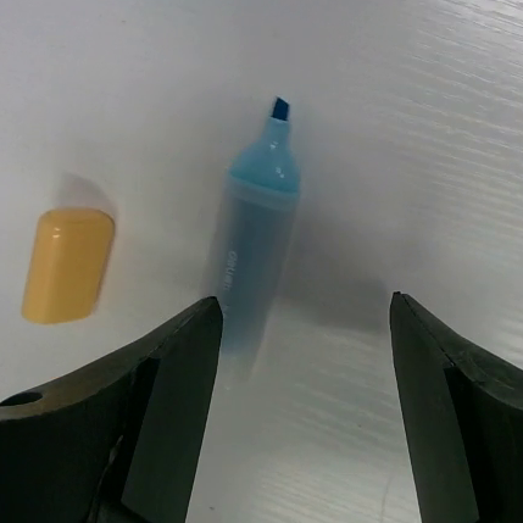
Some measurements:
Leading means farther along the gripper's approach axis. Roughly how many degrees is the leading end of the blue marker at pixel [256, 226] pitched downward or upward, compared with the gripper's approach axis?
59° upward
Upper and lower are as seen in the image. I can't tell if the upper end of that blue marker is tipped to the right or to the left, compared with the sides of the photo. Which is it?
to the right
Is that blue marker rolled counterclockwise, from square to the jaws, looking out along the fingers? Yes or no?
no
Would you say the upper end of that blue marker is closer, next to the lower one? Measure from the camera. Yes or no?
yes
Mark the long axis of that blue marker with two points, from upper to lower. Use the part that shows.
[275, 98] and [236, 353]
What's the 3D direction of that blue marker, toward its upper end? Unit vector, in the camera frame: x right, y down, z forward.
(0.14, -0.92, -0.37)
